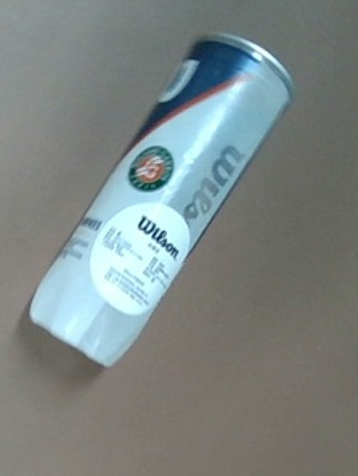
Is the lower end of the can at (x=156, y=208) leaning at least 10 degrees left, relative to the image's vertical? yes
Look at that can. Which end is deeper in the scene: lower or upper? upper
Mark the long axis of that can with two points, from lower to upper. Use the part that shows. (x=68, y=344) and (x=259, y=46)
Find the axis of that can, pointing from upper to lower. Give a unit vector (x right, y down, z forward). (-0.52, 0.82, -0.22)
